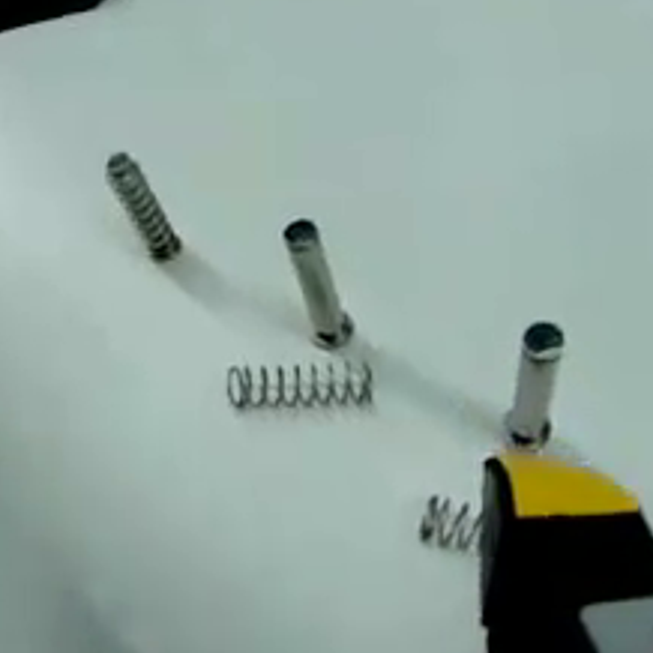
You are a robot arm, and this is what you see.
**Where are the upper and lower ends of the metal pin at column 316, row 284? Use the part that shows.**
column 295, row 221 and column 337, row 347

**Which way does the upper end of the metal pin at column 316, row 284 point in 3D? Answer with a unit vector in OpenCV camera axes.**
[-0.20, -0.57, -0.80]

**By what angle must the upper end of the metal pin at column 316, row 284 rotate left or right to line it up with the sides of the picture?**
turn it 18° right

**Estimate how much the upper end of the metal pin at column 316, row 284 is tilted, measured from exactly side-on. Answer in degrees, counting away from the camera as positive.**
-50

